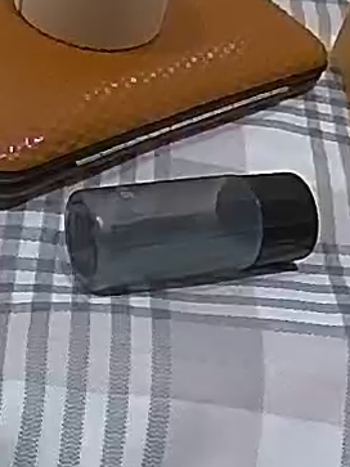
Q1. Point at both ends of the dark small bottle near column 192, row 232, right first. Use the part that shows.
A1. column 319, row 220 and column 65, row 249

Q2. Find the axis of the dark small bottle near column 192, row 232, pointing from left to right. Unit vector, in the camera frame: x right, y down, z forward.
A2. x=0.92, y=-0.12, z=0.38

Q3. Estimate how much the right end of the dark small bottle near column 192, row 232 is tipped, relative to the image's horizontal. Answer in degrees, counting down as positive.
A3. -6

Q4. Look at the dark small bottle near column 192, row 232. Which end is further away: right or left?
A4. The right end

